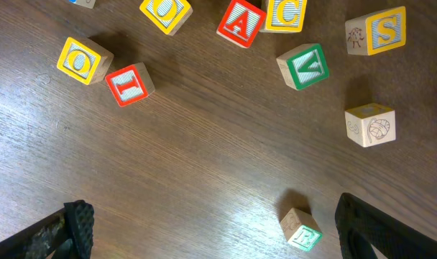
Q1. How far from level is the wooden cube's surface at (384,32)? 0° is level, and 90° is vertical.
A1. 1°

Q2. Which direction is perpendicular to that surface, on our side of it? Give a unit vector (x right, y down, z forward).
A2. (0.02, 0.33, -0.94)

